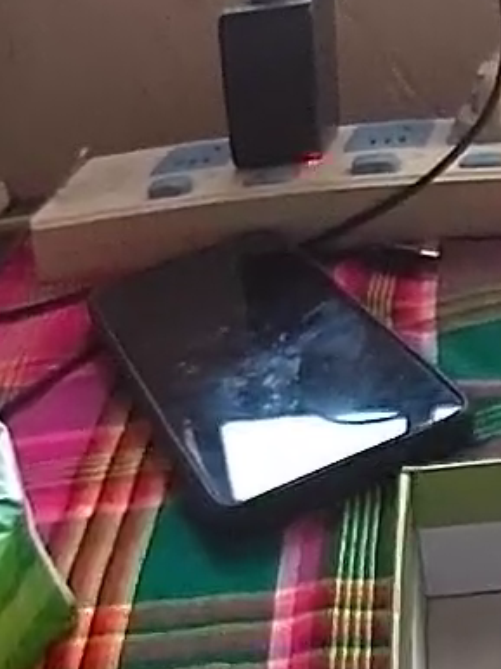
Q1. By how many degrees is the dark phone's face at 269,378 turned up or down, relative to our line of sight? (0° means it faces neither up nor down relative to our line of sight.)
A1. 59 deg up.

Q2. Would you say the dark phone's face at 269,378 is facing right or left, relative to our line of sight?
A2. Left.

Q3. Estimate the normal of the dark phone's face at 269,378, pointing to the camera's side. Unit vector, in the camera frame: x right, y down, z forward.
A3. [-0.18, -0.87, -0.47]

